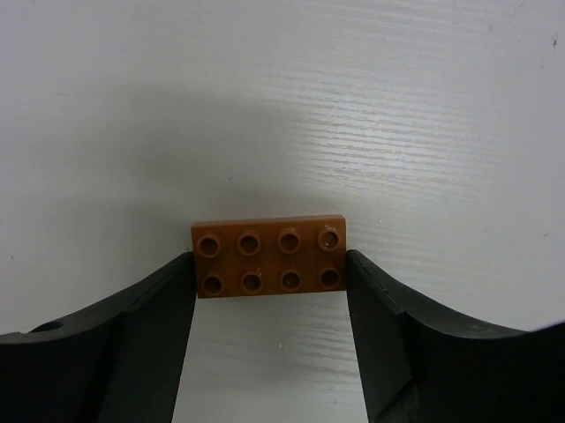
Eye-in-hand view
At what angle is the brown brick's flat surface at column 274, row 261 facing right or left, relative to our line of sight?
0°
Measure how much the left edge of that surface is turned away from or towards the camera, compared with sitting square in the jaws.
2° towards the camera
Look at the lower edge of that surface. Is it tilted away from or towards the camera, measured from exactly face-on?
away from the camera
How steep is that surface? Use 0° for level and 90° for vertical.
2°
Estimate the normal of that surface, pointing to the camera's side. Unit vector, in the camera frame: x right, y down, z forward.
[0.02, 0.13, -0.99]
